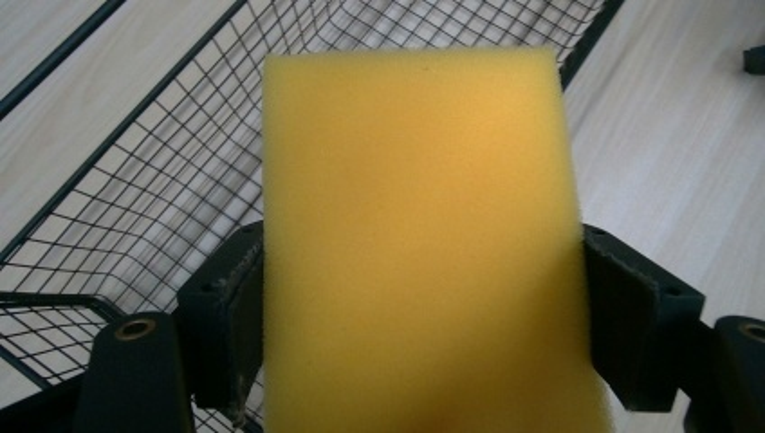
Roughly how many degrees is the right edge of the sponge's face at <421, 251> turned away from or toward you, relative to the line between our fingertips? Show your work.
Normal (right, down, forward): [0.05, -0.13, -0.99]
Line between the fingertips: [1.00, 0.00, 0.00]
Result: away from me by 3°

